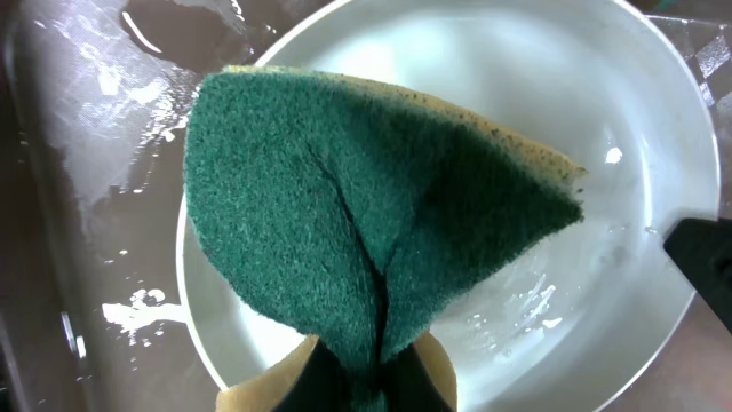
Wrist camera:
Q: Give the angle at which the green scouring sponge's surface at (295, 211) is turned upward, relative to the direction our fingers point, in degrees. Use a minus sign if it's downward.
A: 20
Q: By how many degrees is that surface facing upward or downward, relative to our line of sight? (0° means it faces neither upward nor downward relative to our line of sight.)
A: Downward by 7 deg.
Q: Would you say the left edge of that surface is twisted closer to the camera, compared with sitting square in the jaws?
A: No.
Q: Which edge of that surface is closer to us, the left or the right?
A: The right edge.
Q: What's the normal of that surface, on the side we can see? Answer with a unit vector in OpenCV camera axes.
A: x=-0.14, y=0.10, z=-0.98
